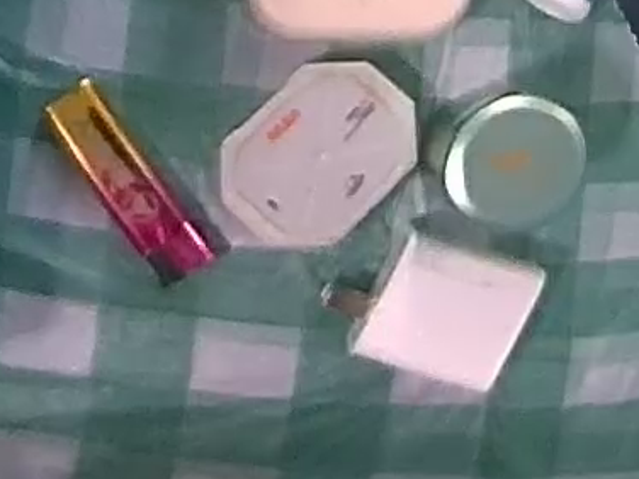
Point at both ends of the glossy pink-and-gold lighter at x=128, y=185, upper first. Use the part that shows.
x=60, y=95 and x=198, y=272
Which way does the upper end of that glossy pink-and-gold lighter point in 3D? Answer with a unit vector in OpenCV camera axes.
[-0.61, -0.77, -0.16]
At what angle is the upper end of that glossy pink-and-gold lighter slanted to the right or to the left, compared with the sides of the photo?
To the left by 38 degrees.
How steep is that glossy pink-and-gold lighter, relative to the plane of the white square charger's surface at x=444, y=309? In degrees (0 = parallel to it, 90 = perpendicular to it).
0 degrees.
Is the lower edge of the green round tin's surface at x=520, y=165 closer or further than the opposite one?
Further.
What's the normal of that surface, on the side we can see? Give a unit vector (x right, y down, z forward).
[0.05, 0.21, -0.98]
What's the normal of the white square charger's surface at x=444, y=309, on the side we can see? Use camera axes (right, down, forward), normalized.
[0.05, 0.18, -0.98]
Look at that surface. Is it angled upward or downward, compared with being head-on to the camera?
Downward.
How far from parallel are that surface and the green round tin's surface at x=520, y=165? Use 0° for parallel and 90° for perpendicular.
2 degrees.
